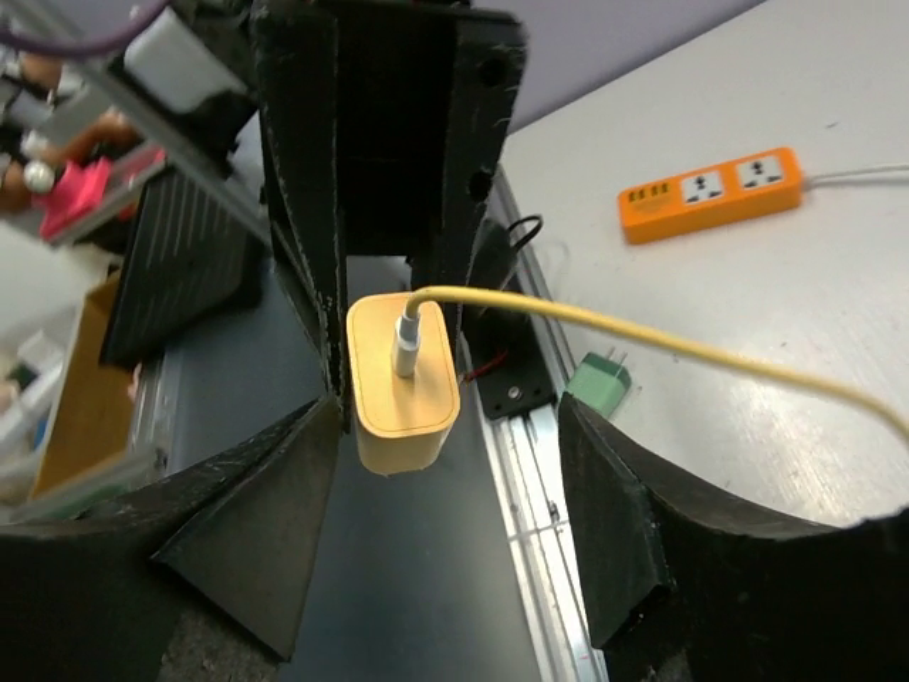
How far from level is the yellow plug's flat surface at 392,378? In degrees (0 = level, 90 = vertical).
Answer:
34°.
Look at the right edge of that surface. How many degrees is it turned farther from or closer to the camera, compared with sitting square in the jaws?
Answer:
Farther from the camera by 10°.
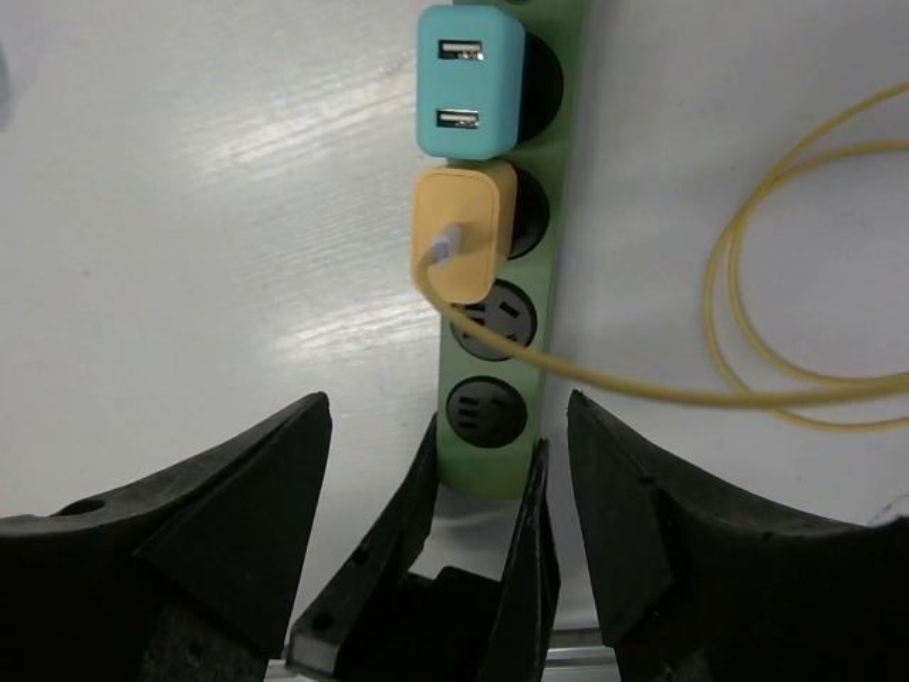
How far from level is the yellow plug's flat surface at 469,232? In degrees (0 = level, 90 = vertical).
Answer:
2°.
